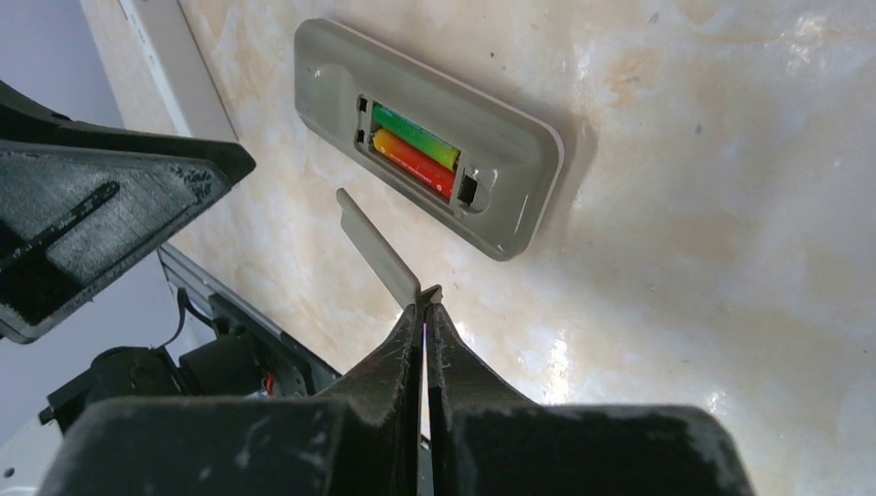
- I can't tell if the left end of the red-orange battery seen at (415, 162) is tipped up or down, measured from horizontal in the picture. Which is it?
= up
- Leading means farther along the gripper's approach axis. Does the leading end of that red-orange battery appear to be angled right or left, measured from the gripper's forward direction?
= left
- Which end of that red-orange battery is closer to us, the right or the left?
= right
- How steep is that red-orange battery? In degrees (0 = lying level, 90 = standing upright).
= 1°
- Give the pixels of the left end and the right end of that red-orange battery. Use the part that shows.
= (374, 135) and (455, 189)
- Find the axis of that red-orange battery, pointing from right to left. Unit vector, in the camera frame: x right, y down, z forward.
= [-0.69, -0.53, 0.48]
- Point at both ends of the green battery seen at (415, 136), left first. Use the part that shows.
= (371, 108) and (458, 162)
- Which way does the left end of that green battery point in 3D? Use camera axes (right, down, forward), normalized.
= [-0.70, -0.54, 0.48]
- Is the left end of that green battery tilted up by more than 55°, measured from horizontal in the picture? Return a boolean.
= false
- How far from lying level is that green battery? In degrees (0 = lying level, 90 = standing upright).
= 1°
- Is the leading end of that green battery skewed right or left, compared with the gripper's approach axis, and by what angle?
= left by 44°
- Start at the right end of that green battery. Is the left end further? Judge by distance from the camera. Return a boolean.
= true
